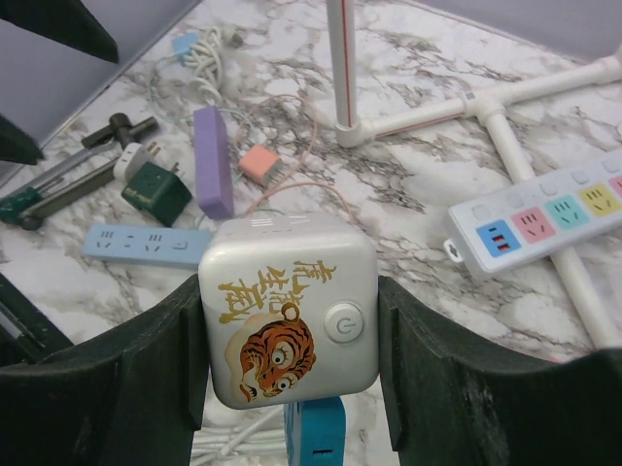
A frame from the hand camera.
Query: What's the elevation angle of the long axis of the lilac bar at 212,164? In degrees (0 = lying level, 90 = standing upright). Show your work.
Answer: Ends: upper 208,106; lower 215,219
Axis, lower to upper (right, down, forward): (-0.16, -0.90, 0.41)
Up: (-0.13, -0.41, -0.91)
Result: 1°
